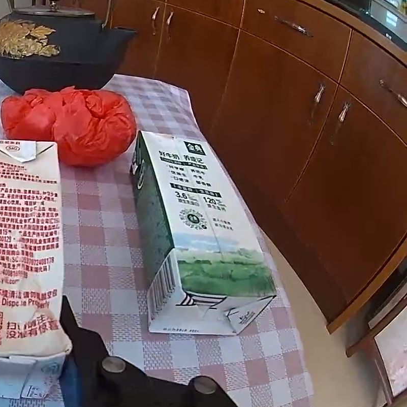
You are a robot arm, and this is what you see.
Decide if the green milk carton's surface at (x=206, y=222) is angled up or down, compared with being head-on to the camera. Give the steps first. Normal (right, down, forward): x=0.38, y=-0.76, z=-0.53
Result: up
